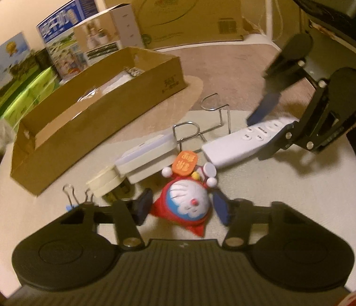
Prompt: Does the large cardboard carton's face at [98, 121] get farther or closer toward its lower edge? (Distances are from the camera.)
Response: Farther.

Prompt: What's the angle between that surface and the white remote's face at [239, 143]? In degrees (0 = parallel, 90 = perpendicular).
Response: 88°.

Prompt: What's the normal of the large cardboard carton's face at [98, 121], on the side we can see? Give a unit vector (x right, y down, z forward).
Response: x=0.63, y=0.54, z=-0.56

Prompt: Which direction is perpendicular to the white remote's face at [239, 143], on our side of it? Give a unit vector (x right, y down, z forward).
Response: x=-0.18, y=-0.63, z=-0.76

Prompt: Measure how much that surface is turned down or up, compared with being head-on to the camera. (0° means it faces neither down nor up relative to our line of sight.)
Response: Up by 42°.

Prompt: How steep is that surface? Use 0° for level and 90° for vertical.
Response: 2°.

